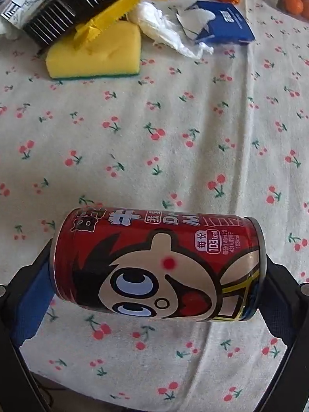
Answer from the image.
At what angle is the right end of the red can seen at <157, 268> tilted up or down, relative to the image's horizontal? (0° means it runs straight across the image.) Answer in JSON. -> {"direction": "down", "degrees": 5}
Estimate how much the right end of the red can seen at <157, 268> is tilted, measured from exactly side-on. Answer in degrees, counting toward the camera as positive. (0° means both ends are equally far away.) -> 1
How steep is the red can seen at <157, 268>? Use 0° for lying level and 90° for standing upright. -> 2°
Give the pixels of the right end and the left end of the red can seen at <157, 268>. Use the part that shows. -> <265, 271> and <50, 252>
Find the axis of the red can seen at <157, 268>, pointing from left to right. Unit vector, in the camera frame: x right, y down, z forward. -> (1.00, 0.08, -0.05)
